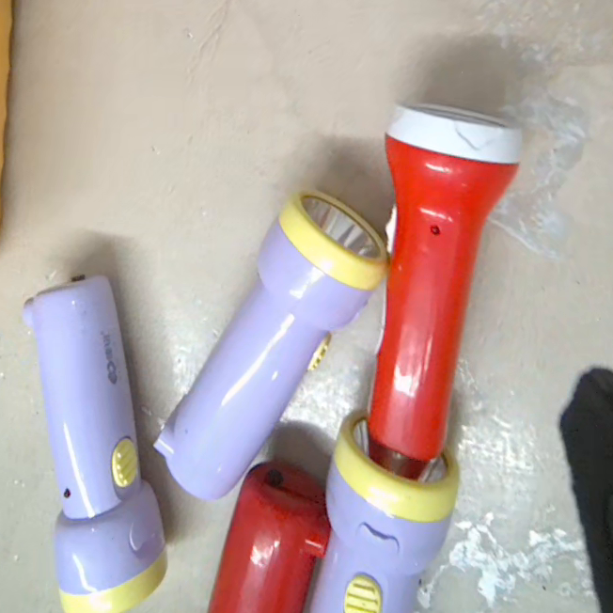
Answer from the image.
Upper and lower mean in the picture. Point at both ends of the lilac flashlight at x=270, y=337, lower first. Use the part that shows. x=182, y=487 and x=347, y=207
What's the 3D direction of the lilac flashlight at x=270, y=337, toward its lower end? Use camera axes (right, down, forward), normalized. (-0.48, 0.69, 0.54)
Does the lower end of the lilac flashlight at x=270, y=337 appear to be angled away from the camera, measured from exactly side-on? Yes.
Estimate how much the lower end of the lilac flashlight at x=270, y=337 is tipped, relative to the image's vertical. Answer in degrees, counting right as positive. -30
